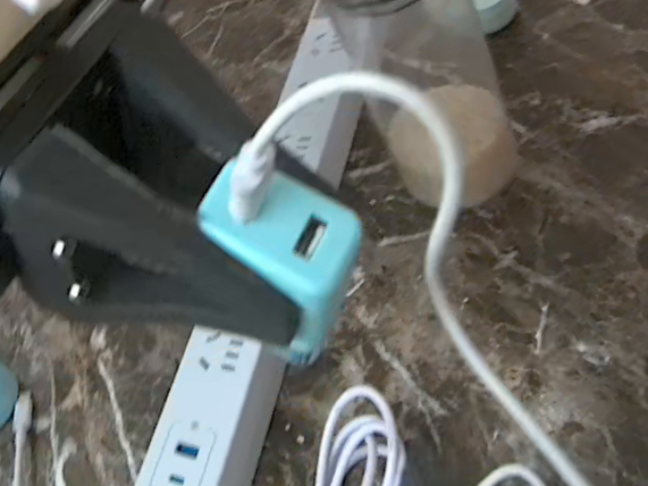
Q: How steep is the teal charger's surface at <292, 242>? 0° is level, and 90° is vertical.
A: 34 degrees
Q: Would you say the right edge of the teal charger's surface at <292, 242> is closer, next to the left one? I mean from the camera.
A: no
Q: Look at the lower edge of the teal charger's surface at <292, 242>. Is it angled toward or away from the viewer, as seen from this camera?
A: toward the viewer
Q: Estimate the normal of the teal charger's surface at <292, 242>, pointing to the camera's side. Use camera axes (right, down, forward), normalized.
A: [0.24, -0.41, -0.88]
